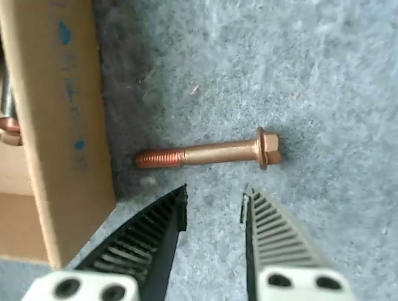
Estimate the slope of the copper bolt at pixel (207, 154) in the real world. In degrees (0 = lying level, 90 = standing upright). 2 deg
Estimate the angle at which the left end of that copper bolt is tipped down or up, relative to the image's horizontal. down by 6 deg
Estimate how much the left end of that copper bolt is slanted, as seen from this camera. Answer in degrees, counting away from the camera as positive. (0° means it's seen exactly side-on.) 16
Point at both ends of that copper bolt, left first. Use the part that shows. (134, 161) and (281, 147)
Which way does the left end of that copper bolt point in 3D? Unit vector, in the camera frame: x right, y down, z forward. [-0.95, 0.10, 0.28]
